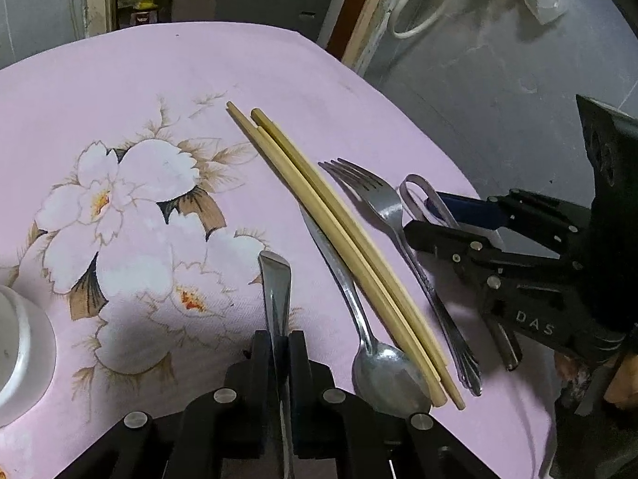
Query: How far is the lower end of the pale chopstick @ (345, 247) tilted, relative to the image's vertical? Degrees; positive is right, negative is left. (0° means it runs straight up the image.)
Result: 36
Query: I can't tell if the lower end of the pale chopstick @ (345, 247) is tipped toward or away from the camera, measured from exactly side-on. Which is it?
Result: Toward
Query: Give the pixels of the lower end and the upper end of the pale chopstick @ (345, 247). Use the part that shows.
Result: (444, 403) and (229, 102)
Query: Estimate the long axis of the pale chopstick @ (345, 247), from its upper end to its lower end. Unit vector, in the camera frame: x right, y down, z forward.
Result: (0.56, 0.79, -0.26)
